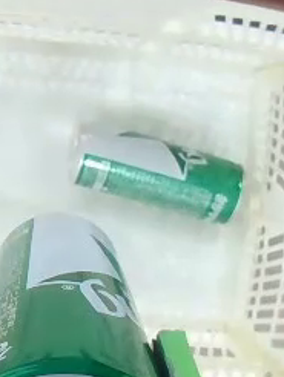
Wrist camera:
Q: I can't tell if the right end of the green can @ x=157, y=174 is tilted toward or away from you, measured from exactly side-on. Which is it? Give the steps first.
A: Ends: right x=240, y=196; left x=74, y=154
Axis, left to right (right, down, forward): [0.95, 0.24, 0.18]
Result: Away.
